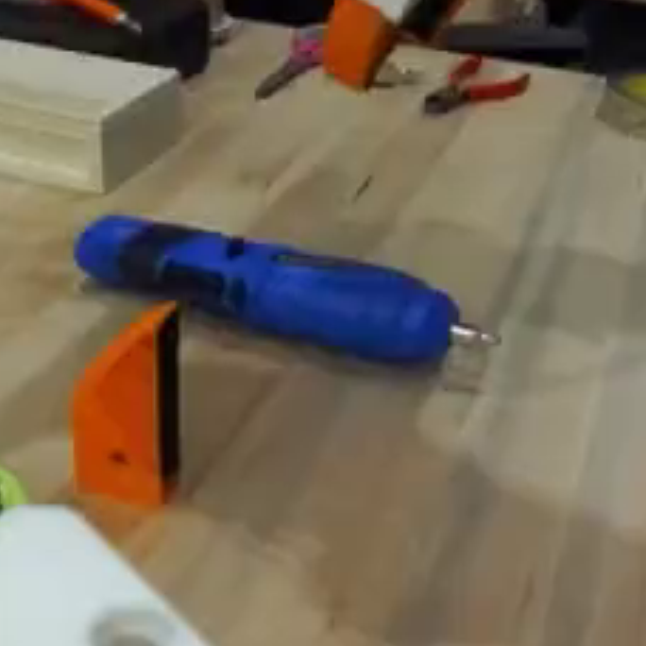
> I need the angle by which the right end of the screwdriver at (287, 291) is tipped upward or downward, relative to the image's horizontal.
Down by 14°
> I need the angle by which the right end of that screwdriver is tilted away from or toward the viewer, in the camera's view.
Toward by 22°
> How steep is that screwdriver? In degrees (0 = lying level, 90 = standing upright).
1°
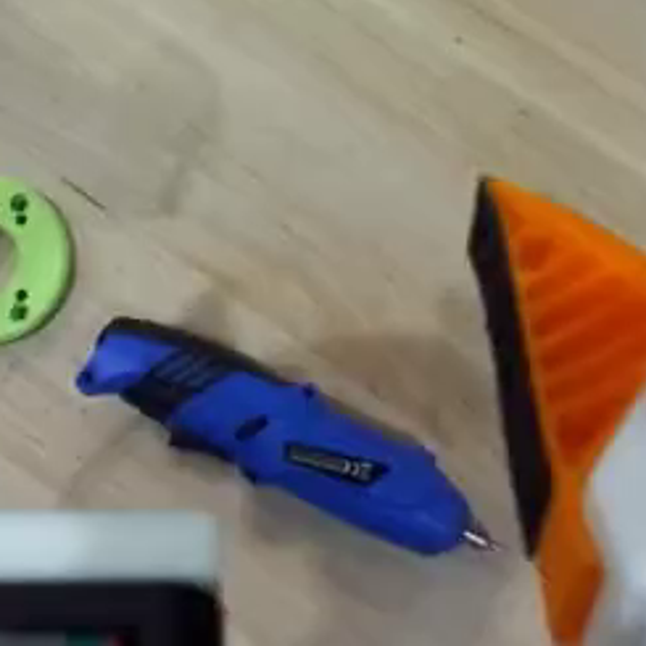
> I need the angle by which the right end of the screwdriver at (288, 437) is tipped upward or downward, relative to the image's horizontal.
Down by 27°
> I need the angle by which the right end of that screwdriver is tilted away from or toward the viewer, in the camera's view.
Away by 3°
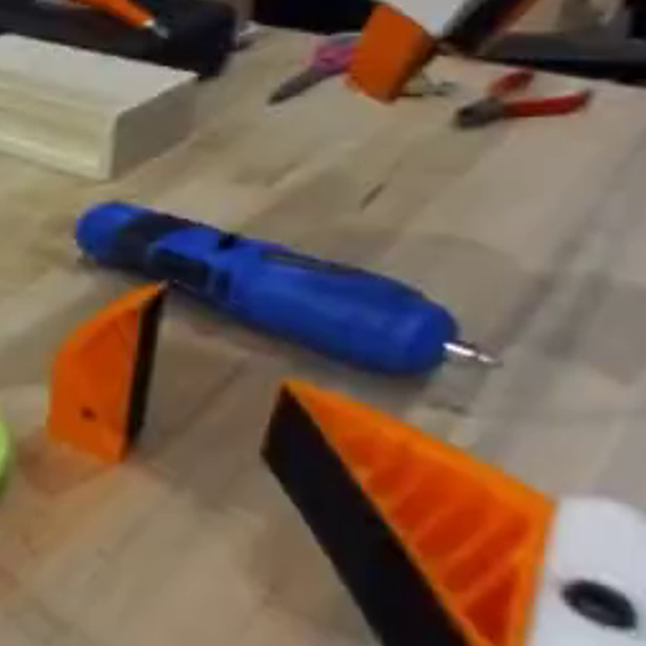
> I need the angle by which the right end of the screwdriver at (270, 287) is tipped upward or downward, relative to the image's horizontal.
Down by 20°
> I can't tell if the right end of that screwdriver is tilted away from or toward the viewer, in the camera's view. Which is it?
Toward
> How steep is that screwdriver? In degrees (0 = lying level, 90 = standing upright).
1°
